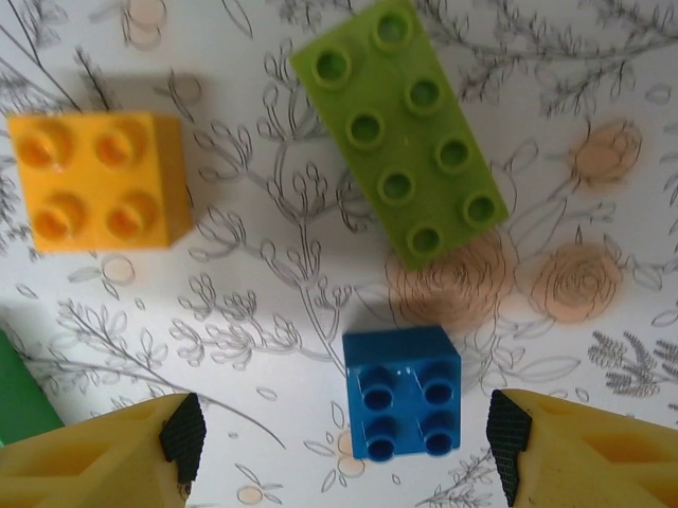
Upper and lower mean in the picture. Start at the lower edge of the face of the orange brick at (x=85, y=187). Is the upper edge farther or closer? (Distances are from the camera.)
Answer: Closer.
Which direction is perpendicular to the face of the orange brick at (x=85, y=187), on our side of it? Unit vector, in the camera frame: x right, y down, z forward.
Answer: x=0.03, y=0.27, z=-0.96
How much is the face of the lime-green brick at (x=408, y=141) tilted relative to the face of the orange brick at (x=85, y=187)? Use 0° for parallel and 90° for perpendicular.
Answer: 2°.
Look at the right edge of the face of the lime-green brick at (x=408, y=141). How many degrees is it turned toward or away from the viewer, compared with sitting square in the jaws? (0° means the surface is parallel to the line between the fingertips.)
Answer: 0°.
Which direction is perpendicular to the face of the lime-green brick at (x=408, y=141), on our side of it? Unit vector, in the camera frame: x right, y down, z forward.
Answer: x=0.00, y=0.29, z=-0.96
